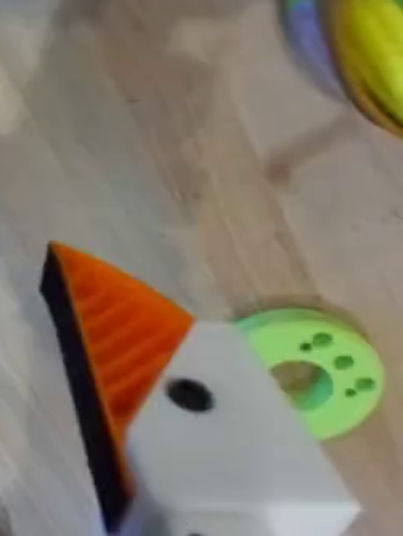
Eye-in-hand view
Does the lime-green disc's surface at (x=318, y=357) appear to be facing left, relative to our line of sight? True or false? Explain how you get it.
Normal (right, down, forward): x=0.18, y=0.44, z=-0.88
Result: False

